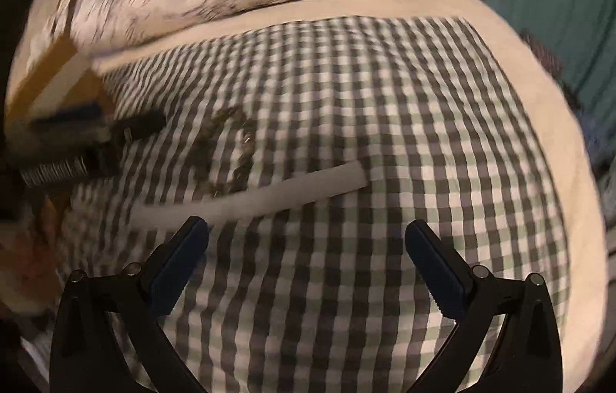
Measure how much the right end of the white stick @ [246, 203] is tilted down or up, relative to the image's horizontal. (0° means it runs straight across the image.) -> up by 12°
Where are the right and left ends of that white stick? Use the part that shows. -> [365, 174] and [128, 224]
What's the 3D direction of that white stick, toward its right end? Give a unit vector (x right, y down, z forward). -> x=0.97, y=-0.23, z=-0.05
